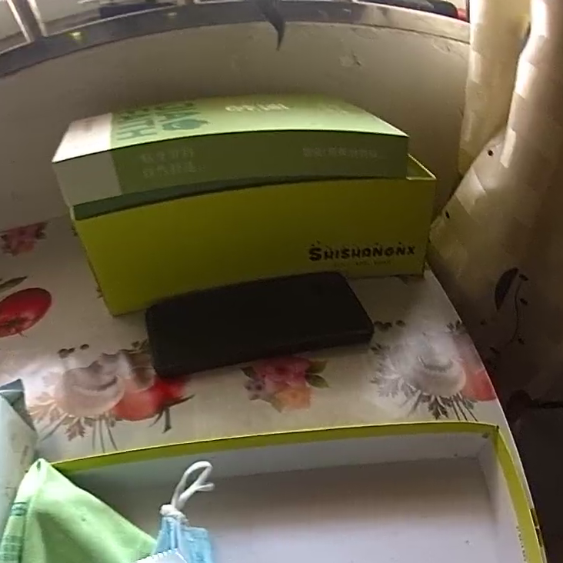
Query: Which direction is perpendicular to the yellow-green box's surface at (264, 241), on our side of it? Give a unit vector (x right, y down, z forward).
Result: (0.24, 0.59, -0.77)
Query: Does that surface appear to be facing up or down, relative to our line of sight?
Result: Down.
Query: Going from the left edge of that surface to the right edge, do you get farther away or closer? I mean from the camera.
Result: Farther away.
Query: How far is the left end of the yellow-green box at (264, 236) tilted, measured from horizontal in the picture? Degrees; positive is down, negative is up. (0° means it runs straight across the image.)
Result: 8
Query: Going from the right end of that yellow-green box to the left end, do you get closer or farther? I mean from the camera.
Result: Closer.
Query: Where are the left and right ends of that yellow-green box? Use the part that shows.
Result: (89, 274) and (443, 223)
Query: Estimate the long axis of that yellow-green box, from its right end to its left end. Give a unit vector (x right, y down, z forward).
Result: (-0.97, 0.18, -0.17)
